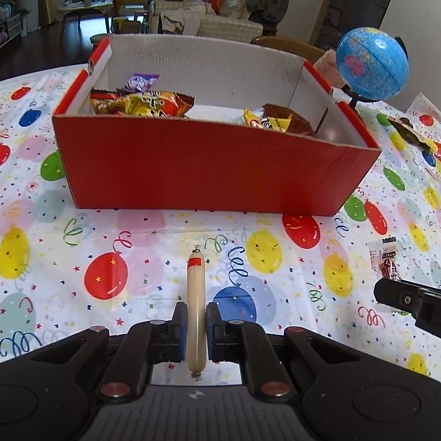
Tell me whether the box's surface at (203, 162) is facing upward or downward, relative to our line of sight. down
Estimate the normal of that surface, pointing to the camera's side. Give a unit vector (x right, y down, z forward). [0.09, 0.85, -0.52]
